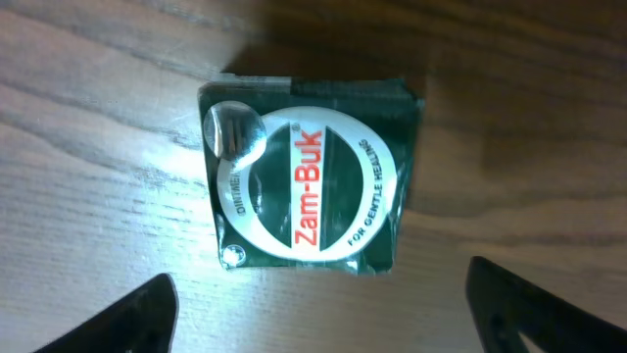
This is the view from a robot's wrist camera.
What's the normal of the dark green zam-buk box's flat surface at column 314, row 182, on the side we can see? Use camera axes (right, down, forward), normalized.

x=0.02, y=0.45, z=-0.90

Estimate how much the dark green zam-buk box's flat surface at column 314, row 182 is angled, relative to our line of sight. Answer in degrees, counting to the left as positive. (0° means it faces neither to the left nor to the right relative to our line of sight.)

-1

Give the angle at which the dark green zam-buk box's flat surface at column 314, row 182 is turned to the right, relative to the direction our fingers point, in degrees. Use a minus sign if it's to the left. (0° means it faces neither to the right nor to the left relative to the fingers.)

1

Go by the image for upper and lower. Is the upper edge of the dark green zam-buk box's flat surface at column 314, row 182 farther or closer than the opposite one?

Closer.

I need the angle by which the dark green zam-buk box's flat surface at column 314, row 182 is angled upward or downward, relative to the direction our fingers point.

Downward by 2 deg.

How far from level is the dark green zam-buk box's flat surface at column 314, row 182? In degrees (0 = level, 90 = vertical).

2 deg.

